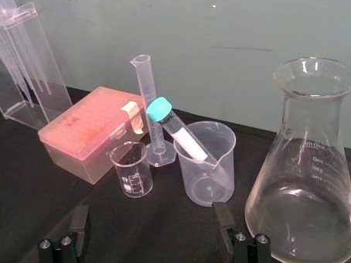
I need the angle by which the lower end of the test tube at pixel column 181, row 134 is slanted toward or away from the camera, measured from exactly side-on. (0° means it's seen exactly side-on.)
away from the camera by 25 deg

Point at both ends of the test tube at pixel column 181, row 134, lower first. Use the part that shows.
column 213, row 166 and column 152, row 102

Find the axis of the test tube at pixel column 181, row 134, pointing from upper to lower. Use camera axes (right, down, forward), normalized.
[0.63, 0.67, 0.39]

